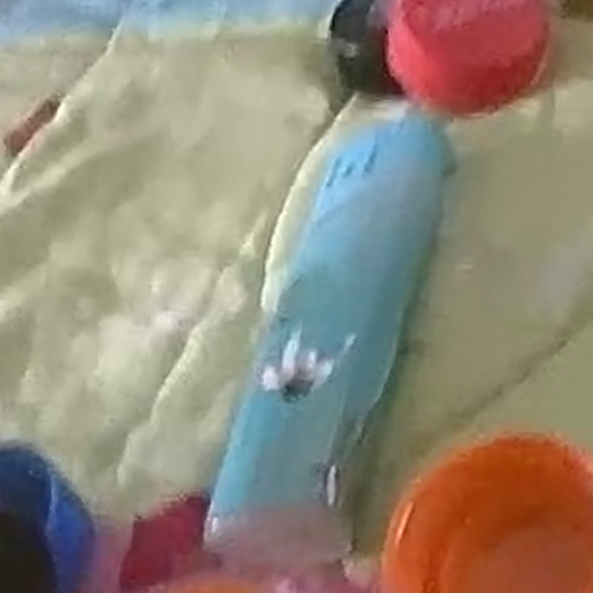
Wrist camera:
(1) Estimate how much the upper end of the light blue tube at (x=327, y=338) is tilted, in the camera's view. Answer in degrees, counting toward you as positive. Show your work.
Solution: Ends: upper (x=411, y=111); lower (x=257, y=569)
Axis, lower to upper (right, down, forward): [0.28, -0.72, 0.64]
Result: -40
